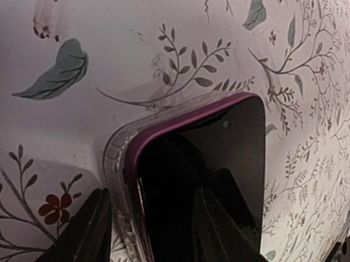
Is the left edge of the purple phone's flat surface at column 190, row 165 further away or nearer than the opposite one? nearer
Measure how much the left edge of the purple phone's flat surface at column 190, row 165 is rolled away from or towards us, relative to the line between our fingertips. 35 degrees towards us
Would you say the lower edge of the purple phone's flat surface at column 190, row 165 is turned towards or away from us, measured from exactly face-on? away from us
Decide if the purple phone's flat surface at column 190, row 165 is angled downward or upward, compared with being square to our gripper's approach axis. upward
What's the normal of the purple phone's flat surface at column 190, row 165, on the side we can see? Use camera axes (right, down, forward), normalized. [0.64, 0.15, -0.75]
